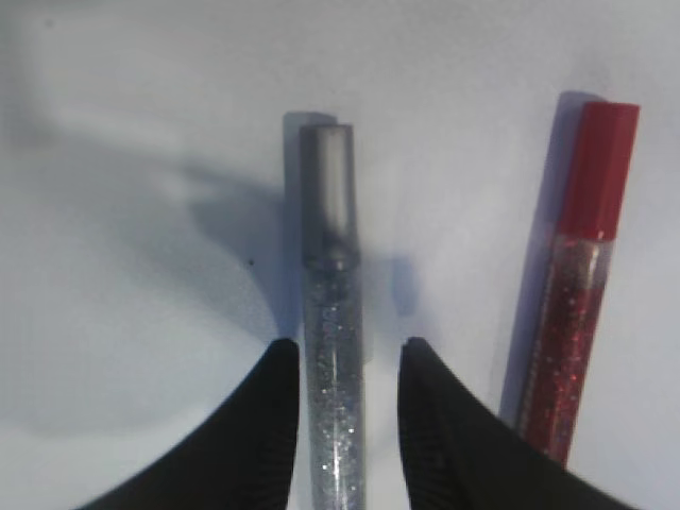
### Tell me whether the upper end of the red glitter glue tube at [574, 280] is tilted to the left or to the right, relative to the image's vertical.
right

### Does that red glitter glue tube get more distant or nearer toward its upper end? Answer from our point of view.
nearer

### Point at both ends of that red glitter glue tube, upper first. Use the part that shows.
[610, 103] and [539, 457]

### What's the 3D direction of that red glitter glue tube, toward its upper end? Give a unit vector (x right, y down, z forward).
(0.08, -0.96, -0.28)

